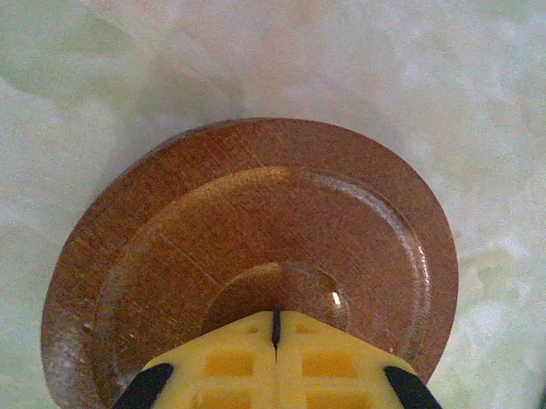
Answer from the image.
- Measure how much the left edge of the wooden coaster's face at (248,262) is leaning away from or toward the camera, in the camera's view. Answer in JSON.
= {"direction": "toward", "degrees": 12}
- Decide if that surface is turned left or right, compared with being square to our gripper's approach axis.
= Right
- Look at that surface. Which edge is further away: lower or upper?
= Lower
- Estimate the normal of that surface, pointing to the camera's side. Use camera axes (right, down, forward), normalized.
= [0.25, 0.25, -0.93]
